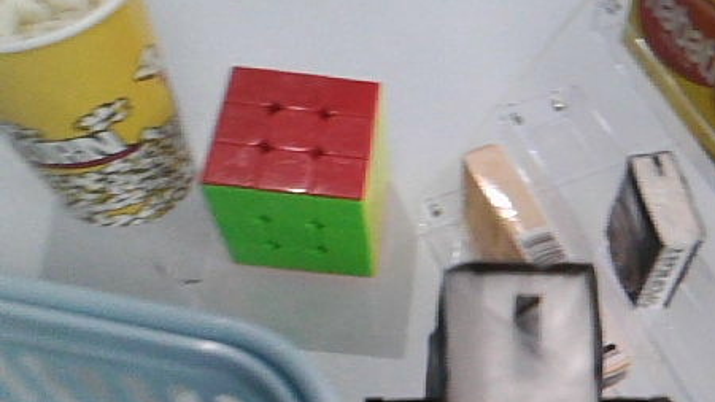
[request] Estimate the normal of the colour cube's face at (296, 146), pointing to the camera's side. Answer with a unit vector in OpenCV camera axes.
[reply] x=-0.05, y=-0.56, z=-0.83
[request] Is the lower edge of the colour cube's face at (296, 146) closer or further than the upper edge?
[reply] closer
